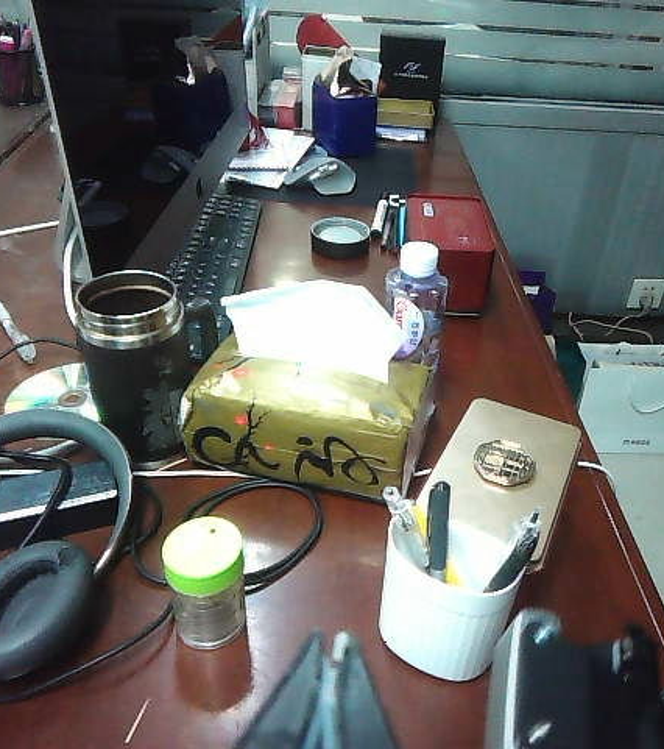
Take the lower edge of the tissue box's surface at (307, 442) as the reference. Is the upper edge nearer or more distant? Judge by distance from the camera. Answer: Nearer
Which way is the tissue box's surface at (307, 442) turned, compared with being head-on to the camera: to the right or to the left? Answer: Left
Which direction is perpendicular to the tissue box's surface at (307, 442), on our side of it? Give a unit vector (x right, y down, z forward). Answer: x=-0.28, y=0.50, z=-0.82
